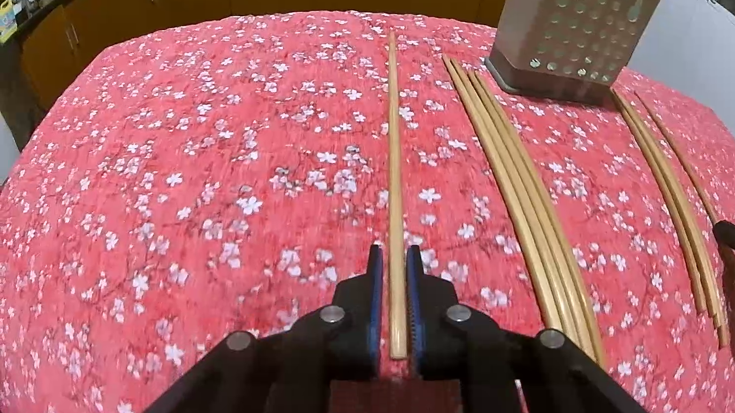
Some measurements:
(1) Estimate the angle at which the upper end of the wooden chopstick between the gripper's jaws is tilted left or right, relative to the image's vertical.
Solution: left by 1°
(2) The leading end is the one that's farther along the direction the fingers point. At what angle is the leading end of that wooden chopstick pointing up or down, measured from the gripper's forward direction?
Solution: up by 37°
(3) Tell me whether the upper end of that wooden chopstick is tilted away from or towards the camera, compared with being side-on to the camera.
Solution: away from the camera
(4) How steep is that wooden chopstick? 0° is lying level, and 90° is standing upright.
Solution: 0°
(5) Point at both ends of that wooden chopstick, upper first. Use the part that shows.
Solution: <392, 31> and <398, 359>
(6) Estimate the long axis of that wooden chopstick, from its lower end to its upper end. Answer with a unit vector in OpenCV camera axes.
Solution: x=0.04, y=-0.84, z=0.54
